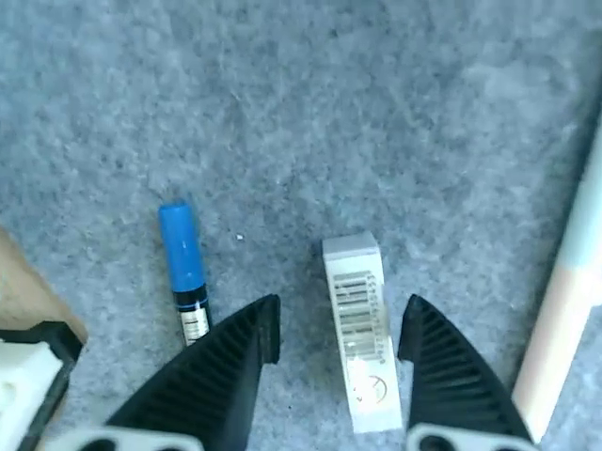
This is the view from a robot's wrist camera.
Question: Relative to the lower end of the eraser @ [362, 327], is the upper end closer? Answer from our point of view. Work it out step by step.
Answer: Ends: upper [349, 235]; lower [377, 431]
Axis, lower to upper (right, down, forward): (-0.17, -0.94, -0.28)
Result: yes

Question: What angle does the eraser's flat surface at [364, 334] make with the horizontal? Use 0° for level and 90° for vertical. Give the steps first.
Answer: Normal (right, down, forward): (-0.02, 0.29, -0.96)
Up: (-0.03, 0.26, -0.96)
Result: 2°

